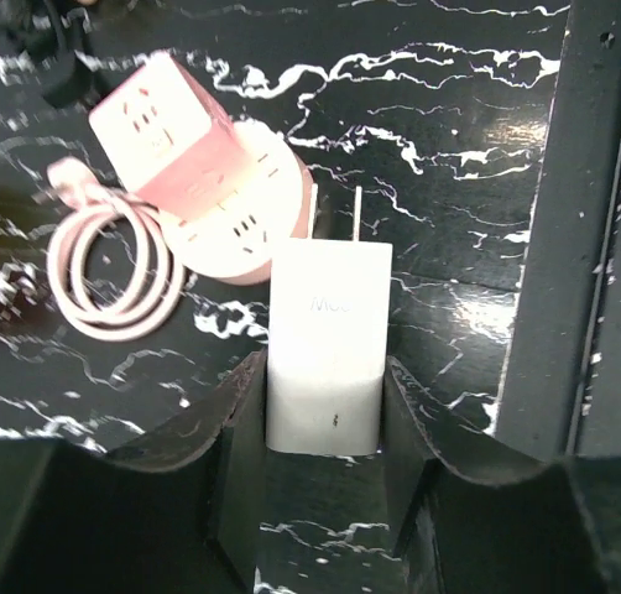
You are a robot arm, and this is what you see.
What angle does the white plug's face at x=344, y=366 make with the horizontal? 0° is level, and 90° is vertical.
20 degrees
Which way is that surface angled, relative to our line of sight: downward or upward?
downward
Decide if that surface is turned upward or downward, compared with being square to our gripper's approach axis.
upward
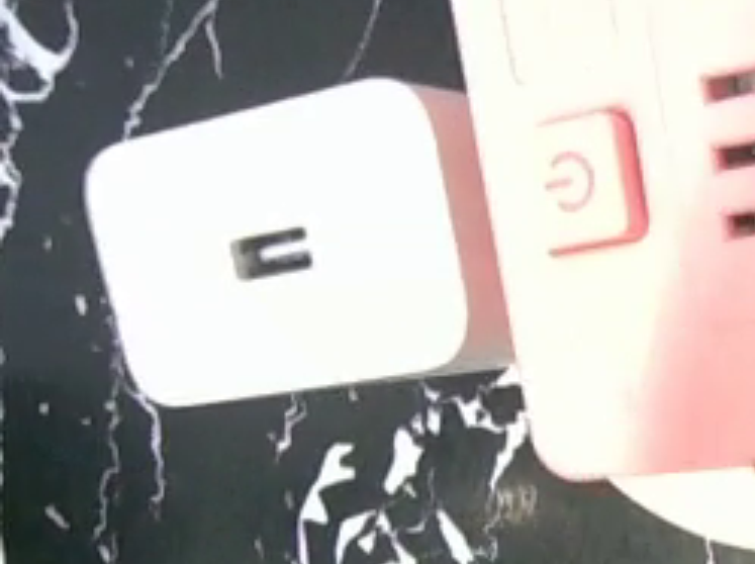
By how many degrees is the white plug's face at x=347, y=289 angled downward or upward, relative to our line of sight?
downward by 3 degrees
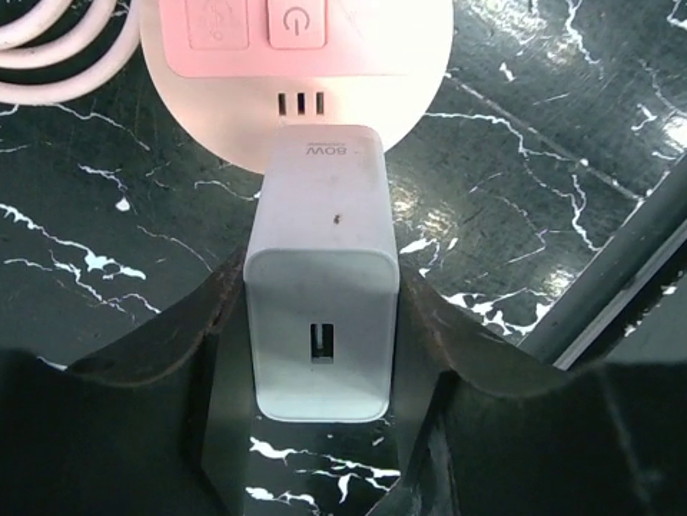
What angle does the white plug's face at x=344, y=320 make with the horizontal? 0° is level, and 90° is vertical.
5 degrees
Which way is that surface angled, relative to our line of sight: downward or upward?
downward
